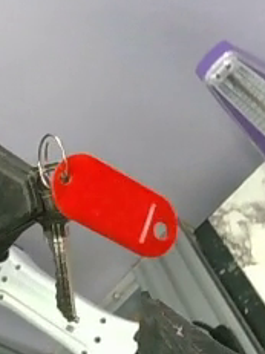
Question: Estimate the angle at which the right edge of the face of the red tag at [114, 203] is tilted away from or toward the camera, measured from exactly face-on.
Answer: away by 7°

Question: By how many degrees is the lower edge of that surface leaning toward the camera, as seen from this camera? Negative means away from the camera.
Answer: 12

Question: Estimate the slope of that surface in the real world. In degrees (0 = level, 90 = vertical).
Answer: 60°

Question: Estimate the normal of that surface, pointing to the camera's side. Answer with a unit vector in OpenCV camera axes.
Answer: [0.14, -0.25, -0.96]

